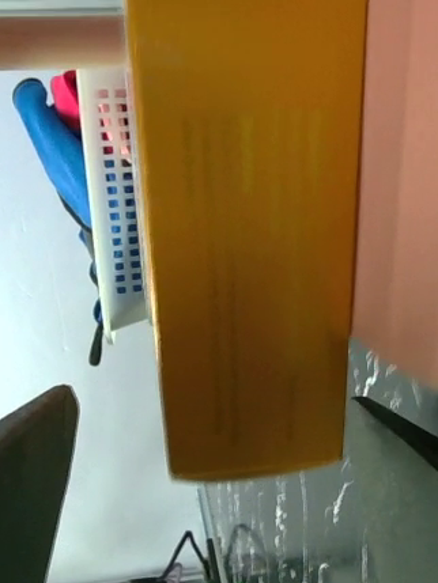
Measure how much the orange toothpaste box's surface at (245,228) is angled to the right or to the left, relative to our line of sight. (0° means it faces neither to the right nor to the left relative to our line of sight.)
right by 7 degrees
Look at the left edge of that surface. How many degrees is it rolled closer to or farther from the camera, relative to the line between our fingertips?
closer by 4 degrees
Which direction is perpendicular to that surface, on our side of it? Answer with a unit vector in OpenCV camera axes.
(0.07, 0.24, -0.97)
